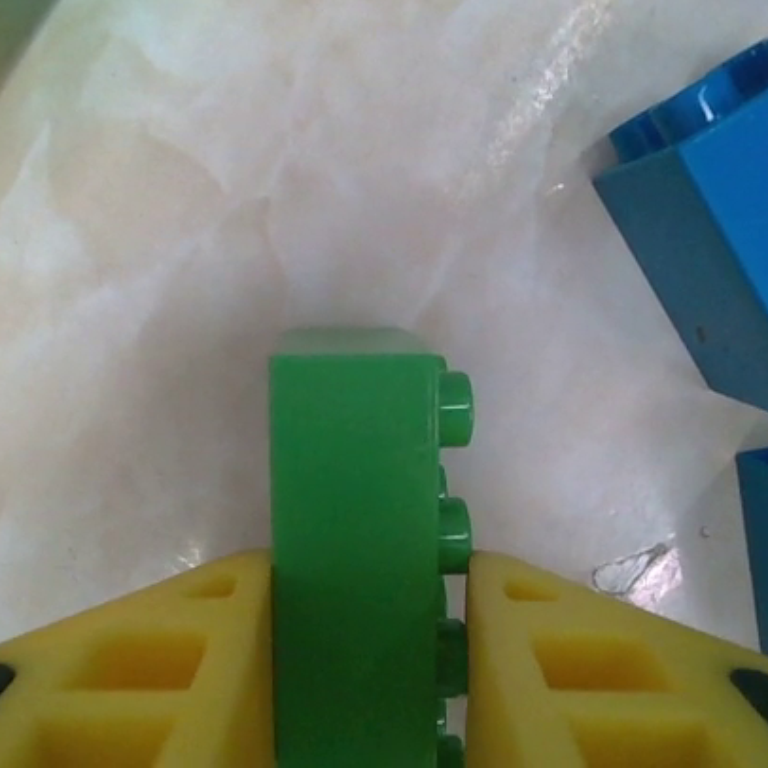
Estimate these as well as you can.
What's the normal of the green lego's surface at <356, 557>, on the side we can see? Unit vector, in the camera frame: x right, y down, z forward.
(0.00, 0.11, -0.99)
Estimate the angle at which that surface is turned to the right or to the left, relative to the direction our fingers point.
Left by 1 degree.
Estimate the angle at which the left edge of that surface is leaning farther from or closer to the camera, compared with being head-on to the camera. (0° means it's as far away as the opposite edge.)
Farther by 2 degrees.
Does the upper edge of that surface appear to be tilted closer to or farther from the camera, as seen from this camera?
Closer.
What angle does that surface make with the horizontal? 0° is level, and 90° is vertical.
3 degrees.
